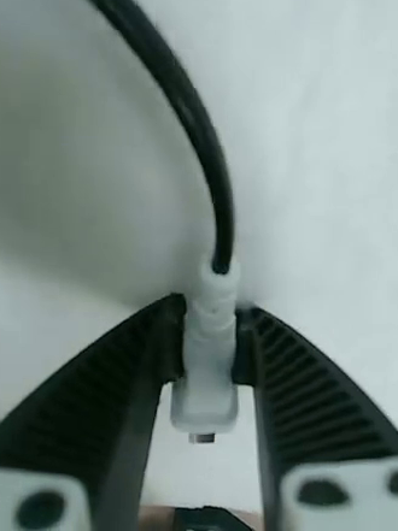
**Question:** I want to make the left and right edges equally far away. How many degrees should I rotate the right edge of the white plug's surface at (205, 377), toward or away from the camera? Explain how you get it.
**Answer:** Normal (right, down, forward): (-0.07, 0.49, -0.87)
Result: turn it away from the camera by 4°

